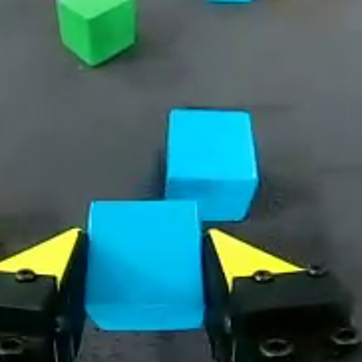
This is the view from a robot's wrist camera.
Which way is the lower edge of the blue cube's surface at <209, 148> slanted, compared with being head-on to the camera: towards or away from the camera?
towards the camera
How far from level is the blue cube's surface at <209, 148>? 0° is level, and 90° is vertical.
1 degree
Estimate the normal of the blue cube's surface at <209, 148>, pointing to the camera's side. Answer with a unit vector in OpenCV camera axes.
[0.05, -0.52, -0.85]
